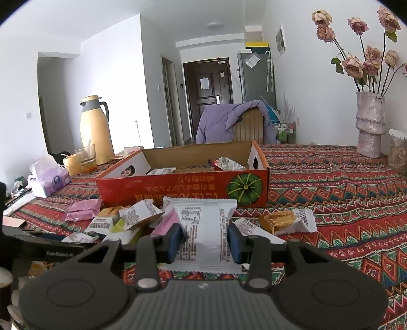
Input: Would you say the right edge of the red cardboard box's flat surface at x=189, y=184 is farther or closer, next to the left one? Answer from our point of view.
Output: closer
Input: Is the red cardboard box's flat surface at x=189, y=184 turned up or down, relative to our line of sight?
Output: down
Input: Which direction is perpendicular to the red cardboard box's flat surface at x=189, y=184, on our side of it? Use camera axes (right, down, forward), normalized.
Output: x=-0.12, y=0.38, z=-0.92
